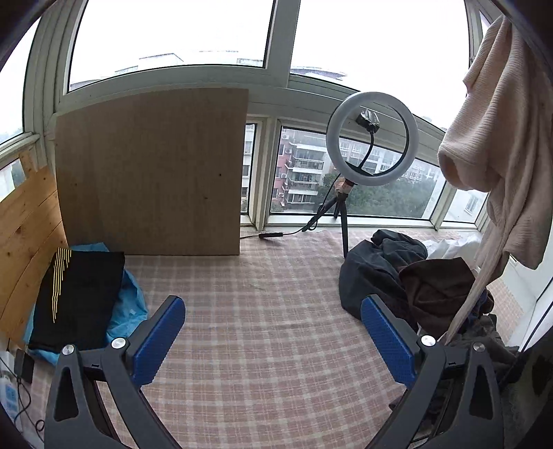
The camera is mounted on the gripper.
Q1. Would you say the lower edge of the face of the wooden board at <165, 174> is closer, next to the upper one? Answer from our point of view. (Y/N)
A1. N

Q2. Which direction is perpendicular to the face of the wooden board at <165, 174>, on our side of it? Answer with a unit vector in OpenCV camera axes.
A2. [0.22, 0.37, -0.90]

